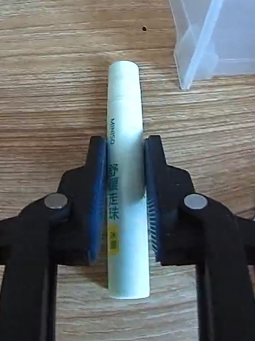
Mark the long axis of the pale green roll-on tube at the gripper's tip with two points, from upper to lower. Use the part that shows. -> 124,61 and 128,298
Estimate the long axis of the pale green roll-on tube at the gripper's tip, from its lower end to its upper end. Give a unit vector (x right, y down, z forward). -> [-0.02, -0.95, 0.32]
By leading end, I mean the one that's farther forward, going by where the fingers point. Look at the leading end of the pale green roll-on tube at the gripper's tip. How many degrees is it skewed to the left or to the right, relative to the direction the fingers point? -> left by 1 degree
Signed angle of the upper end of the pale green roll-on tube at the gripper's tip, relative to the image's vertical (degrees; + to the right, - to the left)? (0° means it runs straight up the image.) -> -1
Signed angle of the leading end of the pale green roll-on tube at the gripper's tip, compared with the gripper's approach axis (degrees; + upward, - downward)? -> 37
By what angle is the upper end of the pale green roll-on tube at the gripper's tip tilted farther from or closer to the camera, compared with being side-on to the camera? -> farther by 20 degrees
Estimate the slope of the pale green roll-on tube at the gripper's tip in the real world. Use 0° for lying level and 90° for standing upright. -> 3 degrees
